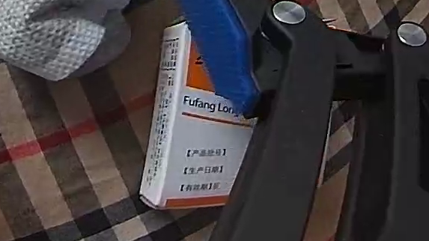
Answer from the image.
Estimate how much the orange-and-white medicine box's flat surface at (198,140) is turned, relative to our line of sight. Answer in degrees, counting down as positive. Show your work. Normal (right, down, forward): (0.40, 0.12, -0.91)
Result: 10
